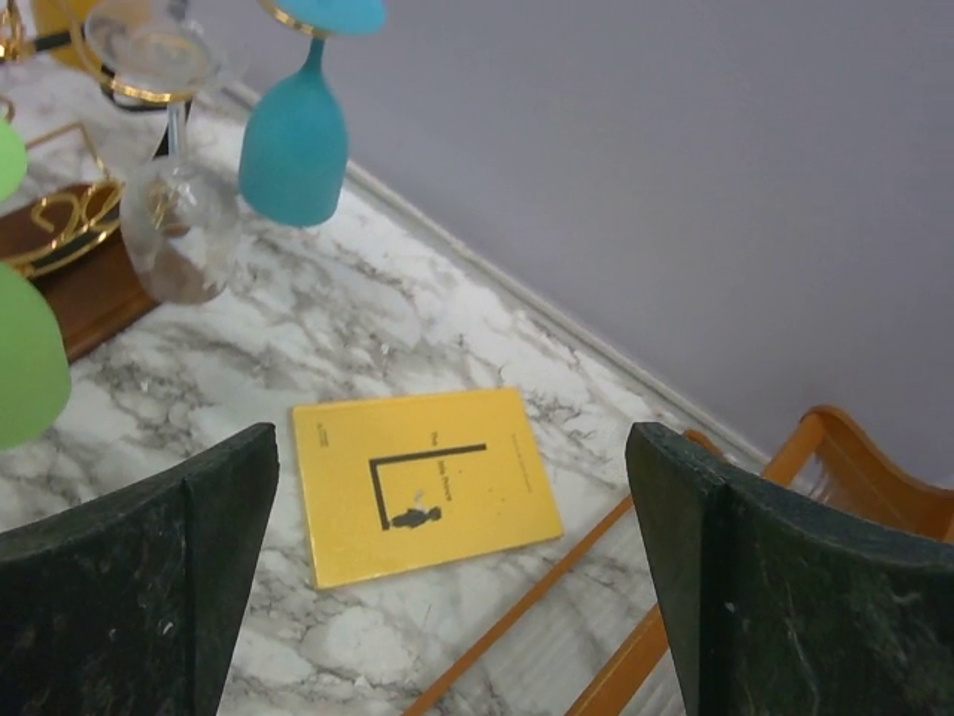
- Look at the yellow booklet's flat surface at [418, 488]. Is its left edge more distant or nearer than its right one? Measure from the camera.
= nearer
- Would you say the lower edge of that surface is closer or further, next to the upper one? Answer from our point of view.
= closer
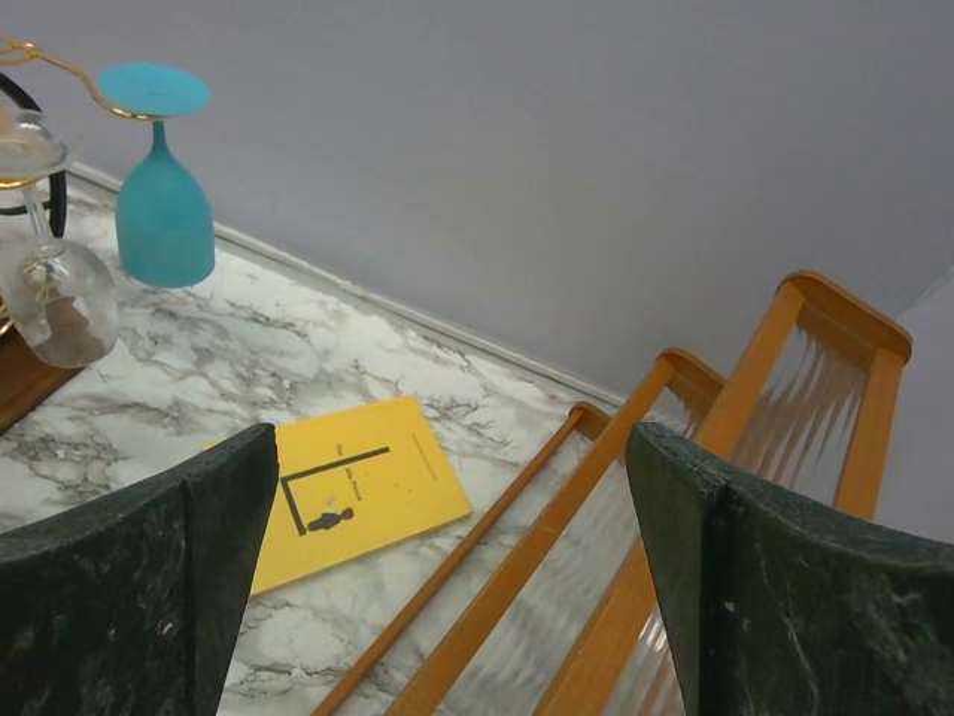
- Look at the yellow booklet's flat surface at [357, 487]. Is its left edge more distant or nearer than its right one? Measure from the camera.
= nearer
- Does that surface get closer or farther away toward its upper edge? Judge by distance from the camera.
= farther away
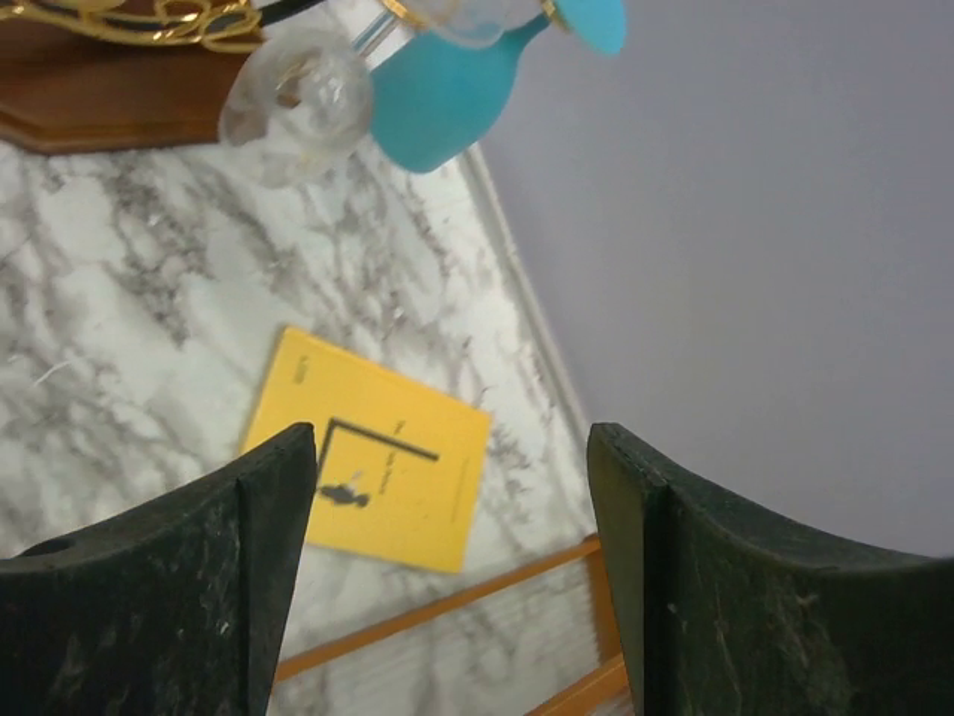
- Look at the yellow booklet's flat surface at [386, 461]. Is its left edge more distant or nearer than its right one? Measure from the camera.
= nearer
